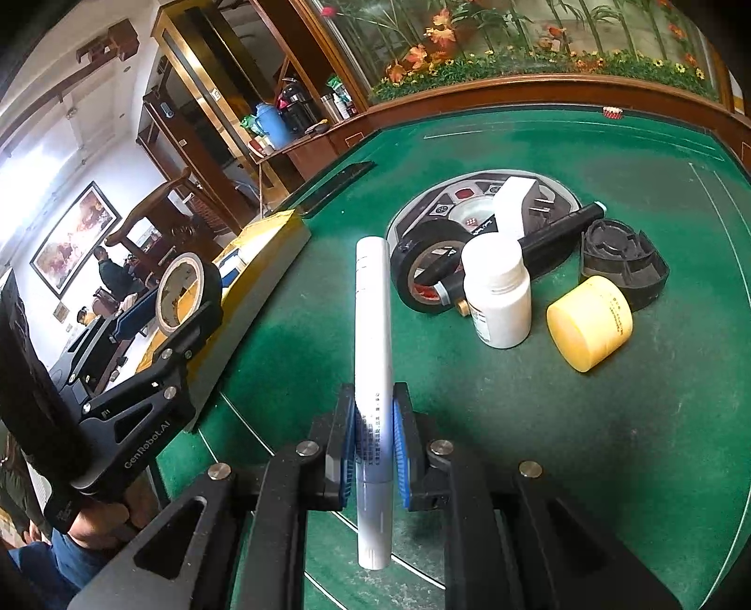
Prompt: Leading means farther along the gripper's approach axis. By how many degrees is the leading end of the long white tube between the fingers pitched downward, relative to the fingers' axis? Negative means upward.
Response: -57

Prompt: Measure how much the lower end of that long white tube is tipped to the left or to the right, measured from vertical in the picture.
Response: 0°.

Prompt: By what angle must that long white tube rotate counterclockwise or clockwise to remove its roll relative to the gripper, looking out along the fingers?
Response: 0°.

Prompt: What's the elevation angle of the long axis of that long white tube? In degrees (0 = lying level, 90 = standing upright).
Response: 22°.

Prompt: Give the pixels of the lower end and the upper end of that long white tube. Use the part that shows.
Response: (373, 569) and (372, 236)

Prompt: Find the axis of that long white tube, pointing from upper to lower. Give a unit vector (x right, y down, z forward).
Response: (0.00, 0.94, -0.34)

